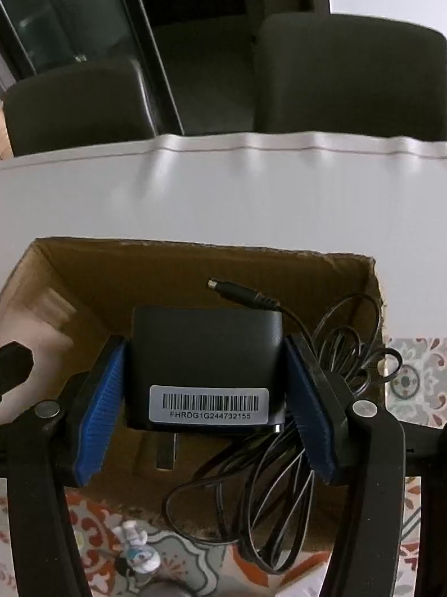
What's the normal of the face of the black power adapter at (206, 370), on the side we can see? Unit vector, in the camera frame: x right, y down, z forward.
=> x=0.07, y=-0.26, z=-0.96
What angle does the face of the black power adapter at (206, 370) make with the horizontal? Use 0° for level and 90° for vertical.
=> 17 deg.
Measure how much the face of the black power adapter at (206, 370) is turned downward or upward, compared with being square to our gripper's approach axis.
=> Up by 38 deg.
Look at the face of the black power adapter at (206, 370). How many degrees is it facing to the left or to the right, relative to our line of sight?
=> Right by 1 deg.
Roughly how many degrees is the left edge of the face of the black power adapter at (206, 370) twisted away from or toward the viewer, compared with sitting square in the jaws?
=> Toward by 1 deg.
